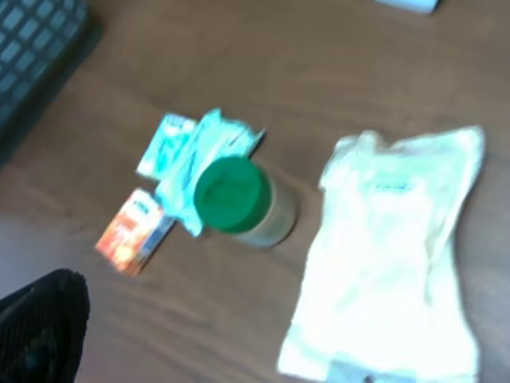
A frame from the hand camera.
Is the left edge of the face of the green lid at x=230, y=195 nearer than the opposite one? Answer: No
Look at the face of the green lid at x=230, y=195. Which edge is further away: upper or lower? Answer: The upper edge
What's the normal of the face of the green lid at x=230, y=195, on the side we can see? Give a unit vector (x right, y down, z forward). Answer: (-0.44, -0.30, -0.84)
